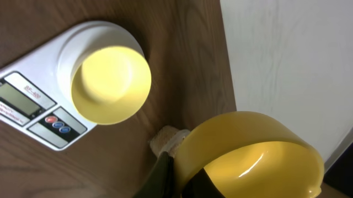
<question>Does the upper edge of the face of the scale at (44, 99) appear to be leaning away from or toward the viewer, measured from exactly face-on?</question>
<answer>toward the viewer</answer>
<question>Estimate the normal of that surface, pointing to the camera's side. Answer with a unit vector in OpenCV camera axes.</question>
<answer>(0.58, 0.47, -0.67)</answer>
